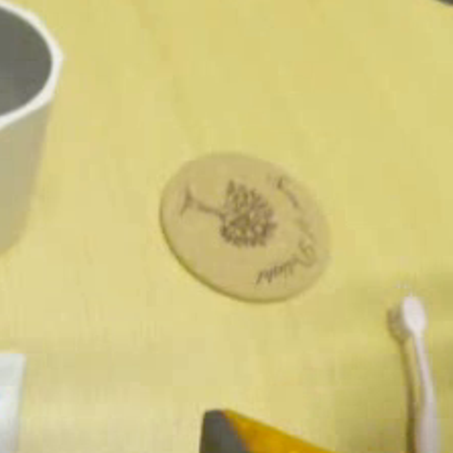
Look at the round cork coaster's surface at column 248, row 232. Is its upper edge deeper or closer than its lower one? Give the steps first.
Normal (right, down, forward): (0.35, -0.51, -0.78)
Result: Deeper

